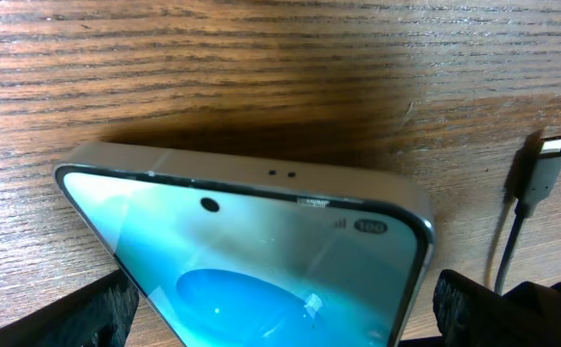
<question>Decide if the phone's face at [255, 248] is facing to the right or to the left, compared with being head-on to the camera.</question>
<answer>left</answer>
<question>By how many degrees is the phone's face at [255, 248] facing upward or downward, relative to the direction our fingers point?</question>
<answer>12° down</answer>
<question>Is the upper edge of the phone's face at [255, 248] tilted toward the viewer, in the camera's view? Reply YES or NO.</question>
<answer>YES</answer>
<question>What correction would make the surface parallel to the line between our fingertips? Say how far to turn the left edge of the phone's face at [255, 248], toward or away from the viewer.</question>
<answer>turn it 10° toward the viewer</answer>
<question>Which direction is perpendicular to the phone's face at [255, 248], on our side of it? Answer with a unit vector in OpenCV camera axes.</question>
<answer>[-0.21, 0.60, -0.77]</answer>
